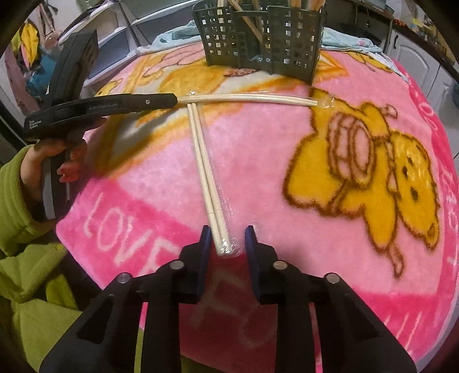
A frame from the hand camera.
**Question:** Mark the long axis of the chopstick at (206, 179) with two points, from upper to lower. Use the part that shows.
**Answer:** (191, 103) and (224, 254)

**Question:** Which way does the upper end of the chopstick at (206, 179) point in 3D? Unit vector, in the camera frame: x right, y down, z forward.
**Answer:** [-0.25, -0.86, 0.45]

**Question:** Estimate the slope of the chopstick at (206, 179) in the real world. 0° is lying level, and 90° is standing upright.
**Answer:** 0 degrees

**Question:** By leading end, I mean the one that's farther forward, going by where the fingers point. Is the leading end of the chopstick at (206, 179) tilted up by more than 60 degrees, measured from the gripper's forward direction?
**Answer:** no

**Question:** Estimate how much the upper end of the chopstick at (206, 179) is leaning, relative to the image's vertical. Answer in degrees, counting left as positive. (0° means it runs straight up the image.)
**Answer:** 12

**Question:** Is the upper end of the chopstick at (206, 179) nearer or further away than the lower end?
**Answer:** further away

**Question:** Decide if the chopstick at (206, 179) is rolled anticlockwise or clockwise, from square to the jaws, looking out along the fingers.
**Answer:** anticlockwise

